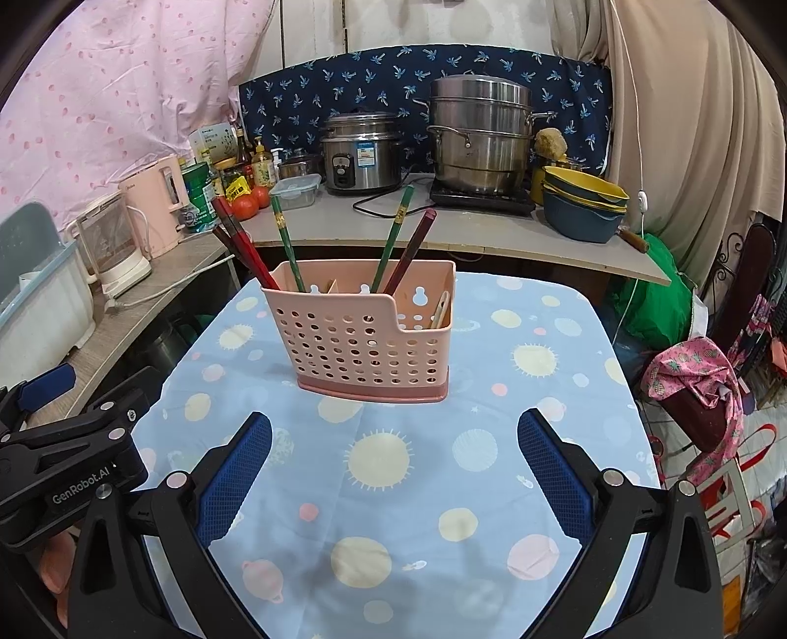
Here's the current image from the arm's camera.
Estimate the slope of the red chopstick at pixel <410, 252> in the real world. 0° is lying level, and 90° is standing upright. 63 deg
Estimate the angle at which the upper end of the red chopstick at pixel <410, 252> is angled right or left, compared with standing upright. 26 deg right
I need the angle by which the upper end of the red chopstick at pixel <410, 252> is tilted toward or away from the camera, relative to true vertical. 7 deg toward the camera
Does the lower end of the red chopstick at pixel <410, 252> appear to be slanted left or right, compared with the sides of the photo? Left
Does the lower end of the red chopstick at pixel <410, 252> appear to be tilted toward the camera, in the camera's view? Nope
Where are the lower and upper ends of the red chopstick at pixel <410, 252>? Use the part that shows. <387, 295> and <433, 209>
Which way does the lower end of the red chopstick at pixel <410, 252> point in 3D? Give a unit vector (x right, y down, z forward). (-0.38, 0.65, 0.66)
